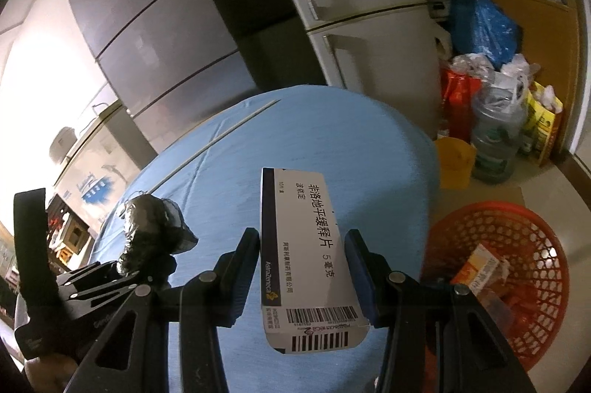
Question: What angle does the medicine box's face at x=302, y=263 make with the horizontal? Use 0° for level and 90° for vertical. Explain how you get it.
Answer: Normal (right, down, forward): x=0.13, y=-0.76, z=-0.64
Up: x=-0.38, y=-0.63, z=-0.68
Result: 31 deg

